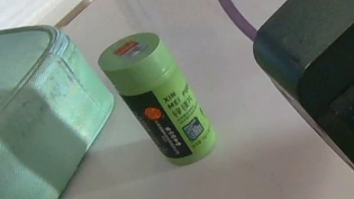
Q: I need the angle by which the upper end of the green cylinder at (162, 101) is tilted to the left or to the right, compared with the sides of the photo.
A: 32 deg to the left.
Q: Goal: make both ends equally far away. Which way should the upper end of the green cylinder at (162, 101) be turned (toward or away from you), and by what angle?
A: Turn it 29 deg away from me.
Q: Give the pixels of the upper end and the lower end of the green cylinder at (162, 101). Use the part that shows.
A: (122, 38) and (198, 159)
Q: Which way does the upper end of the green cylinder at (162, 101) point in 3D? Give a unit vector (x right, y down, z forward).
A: [-0.42, -0.77, -0.49]
